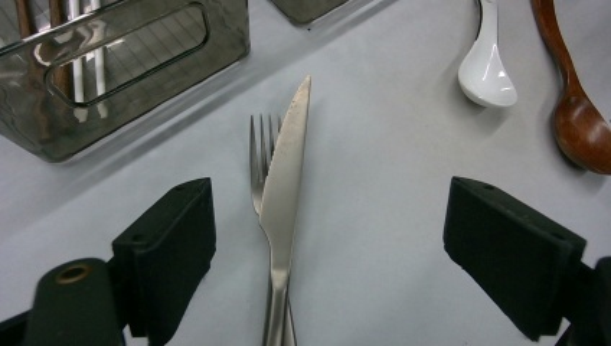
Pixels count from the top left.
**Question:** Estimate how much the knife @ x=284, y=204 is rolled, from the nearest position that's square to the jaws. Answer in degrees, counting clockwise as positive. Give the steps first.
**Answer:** Ends: upper x=297, y=75; lower x=270, y=345
Axis, lower to upper (right, down, forward): [0.08, -0.96, 0.26]
Fingers: [0.00, -0.30, 0.95]
Result: 6

